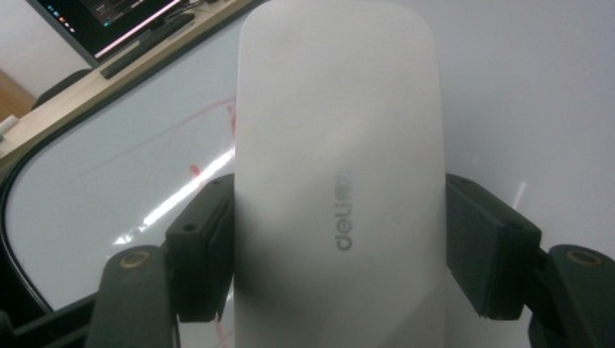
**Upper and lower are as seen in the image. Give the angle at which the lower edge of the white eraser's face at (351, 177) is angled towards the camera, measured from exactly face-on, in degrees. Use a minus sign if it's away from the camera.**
6

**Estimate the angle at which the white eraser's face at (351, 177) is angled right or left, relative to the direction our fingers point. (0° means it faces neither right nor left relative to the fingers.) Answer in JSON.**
{"direction": "right", "degrees": 2}

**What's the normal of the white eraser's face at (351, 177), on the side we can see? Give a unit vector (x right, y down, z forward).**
[0.04, -0.11, -0.99]

